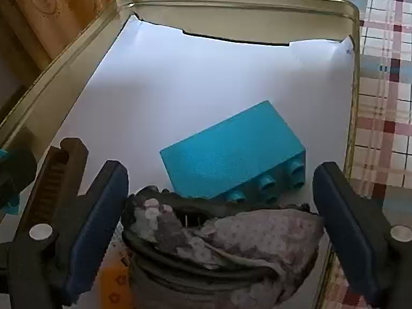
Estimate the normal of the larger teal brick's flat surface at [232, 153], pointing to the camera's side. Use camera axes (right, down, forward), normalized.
[-0.24, -0.52, -0.82]
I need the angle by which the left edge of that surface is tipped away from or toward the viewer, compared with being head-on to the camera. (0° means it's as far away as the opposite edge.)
12° away from the viewer
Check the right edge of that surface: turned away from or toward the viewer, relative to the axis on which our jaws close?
Toward the viewer
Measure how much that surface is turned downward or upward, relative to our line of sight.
32° upward
